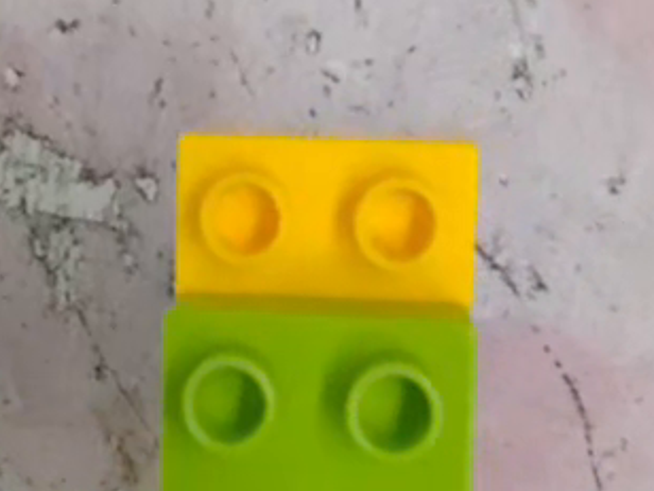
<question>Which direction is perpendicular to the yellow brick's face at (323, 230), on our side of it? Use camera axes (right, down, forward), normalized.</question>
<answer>(-0.06, -0.08, -1.00)</answer>
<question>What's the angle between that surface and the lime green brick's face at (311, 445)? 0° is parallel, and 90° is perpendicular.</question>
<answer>16°.</answer>
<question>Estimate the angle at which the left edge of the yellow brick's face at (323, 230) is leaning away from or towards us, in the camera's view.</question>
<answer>3° away from us.</answer>
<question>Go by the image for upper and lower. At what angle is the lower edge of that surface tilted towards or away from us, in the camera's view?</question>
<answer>5° towards us.</answer>
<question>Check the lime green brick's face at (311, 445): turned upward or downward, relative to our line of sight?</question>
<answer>Downward.</answer>
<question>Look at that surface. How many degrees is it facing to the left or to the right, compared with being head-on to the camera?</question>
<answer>6° to the right.</answer>
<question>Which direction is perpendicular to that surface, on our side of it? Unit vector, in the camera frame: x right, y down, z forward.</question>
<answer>(0.11, 0.15, -0.98)</answer>
